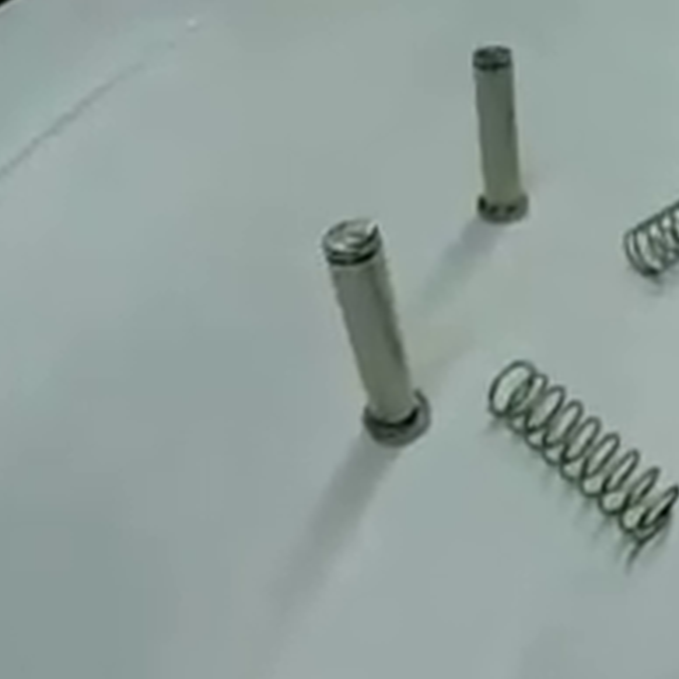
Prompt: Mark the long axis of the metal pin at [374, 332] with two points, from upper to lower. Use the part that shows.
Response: [348, 221] and [402, 443]

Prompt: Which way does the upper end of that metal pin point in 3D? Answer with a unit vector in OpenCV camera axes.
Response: [-0.22, -0.71, -0.67]

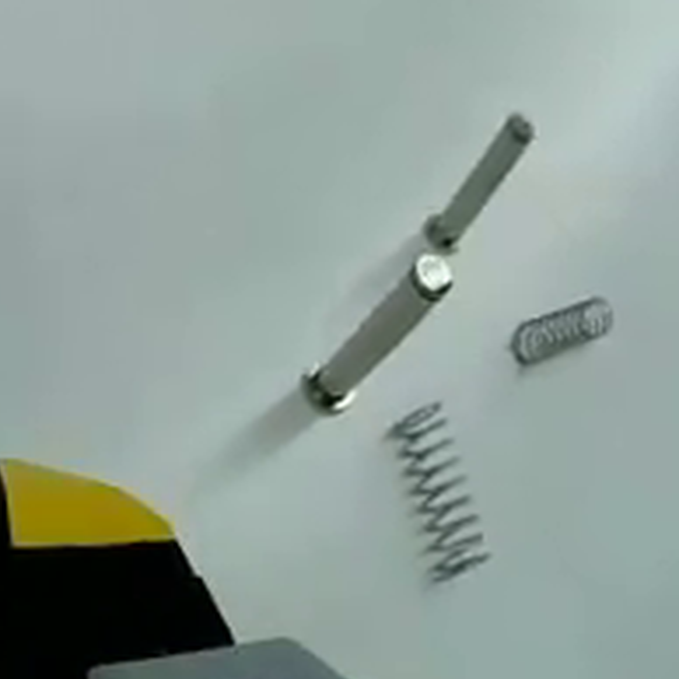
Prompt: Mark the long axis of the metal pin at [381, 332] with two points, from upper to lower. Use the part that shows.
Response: [444, 259] and [314, 402]

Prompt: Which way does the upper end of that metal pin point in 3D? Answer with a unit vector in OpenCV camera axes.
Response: [0.46, -0.51, -0.72]

